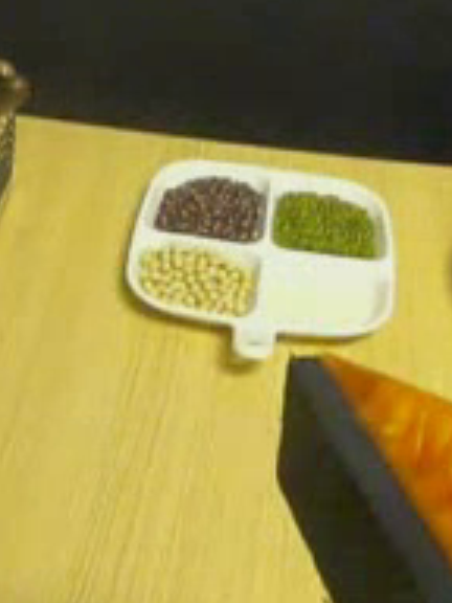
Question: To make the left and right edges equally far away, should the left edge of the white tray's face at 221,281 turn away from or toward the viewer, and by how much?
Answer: turn it 11° away from the viewer

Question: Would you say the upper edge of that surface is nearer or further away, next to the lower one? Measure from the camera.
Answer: further away

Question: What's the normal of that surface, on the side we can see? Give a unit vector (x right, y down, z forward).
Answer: [0.15, -0.64, -0.75]

